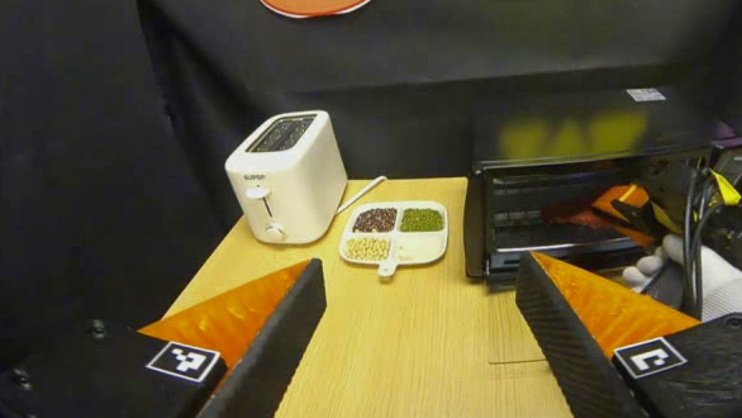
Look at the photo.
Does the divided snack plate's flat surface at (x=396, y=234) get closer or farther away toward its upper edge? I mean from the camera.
farther away
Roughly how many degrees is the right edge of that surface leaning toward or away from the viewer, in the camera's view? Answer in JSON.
{"direction": "toward", "degrees": 8}
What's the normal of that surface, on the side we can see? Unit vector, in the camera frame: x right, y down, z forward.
x=-0.13, y=-0.75, z=-0.64
